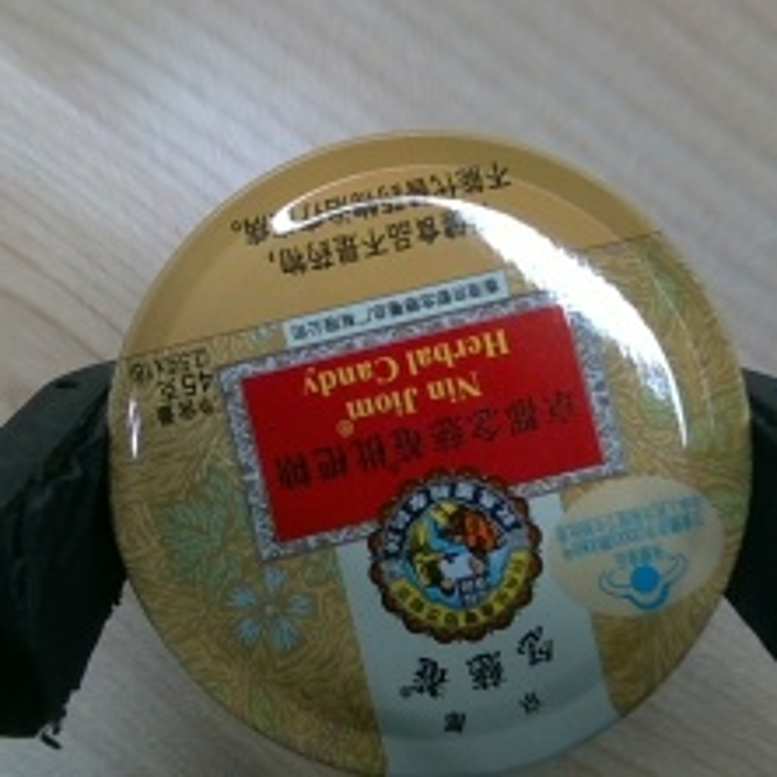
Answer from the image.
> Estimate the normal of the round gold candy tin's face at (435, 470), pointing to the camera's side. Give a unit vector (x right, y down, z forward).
(0.05, -0.04, -1.00)
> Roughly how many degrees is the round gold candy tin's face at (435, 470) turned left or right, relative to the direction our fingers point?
1° left
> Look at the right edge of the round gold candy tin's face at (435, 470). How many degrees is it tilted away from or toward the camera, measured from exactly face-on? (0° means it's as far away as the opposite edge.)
7° away
